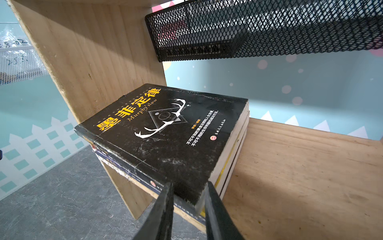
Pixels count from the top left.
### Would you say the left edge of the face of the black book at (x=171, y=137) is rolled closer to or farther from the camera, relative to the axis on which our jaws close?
farther

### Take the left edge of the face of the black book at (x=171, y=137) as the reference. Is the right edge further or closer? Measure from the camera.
closer

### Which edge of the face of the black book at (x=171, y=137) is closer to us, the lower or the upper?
lower

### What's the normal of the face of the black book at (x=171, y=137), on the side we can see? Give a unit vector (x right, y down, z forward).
x=-0.15, y=-0.79, z=-0.60

